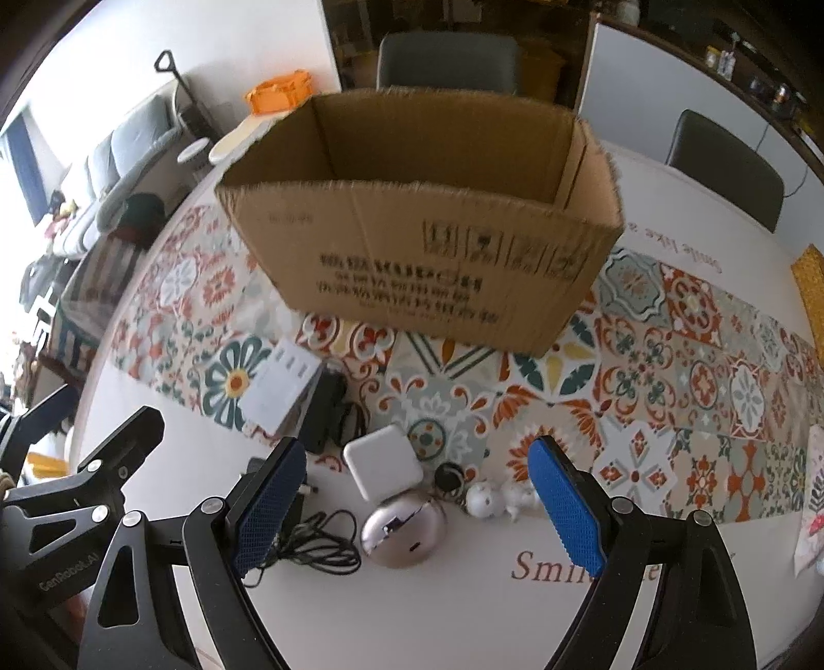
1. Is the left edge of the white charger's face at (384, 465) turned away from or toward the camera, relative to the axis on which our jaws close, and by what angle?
Toward by 8°.
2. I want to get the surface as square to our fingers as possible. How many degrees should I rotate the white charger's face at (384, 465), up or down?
Turn it down by 32°.
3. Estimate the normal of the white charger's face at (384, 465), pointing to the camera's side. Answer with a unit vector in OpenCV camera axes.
[0.12, -0.36, -0.93]
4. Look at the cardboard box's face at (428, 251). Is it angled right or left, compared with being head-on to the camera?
Left.
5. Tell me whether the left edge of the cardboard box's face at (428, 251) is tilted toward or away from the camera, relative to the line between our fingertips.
Away.
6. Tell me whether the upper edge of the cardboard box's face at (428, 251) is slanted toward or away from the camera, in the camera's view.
Toward.
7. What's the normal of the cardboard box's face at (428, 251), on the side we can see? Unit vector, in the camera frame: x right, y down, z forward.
[-0.26, 0.87, -0.41]
